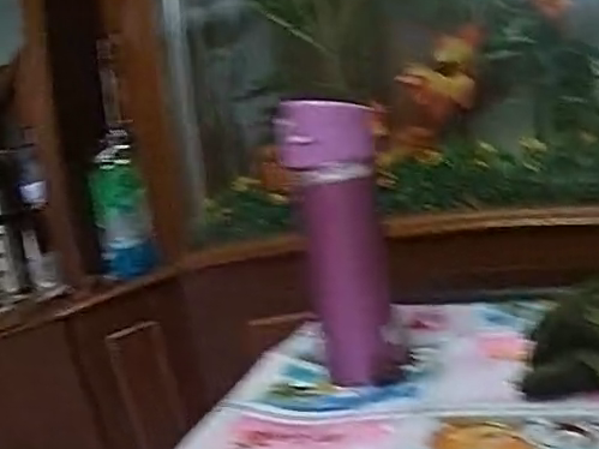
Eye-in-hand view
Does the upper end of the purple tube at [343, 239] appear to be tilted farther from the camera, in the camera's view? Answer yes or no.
no
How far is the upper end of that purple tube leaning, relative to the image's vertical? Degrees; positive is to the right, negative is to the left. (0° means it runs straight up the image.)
-7
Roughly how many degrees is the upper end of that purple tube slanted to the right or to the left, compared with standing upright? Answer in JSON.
{"direction": "none", "degrees": 0}
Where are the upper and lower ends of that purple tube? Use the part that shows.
[327, 93] and [365, 386]
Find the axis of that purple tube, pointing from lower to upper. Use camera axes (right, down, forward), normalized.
[-0.17, -0.98, -0.13]
